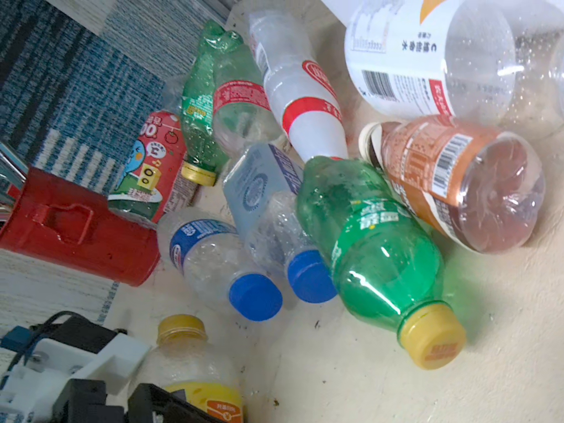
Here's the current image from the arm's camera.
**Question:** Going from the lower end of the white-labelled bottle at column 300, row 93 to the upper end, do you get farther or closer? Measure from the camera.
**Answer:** Farther

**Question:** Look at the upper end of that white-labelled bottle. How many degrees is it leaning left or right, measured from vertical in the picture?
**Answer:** 23° left

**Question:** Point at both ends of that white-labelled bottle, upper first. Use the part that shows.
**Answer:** column 263, row 9 and column 330, row 163

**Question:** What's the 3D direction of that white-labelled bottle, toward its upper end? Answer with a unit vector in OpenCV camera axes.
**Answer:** x=-0.21, y=-0.73, z=0.65

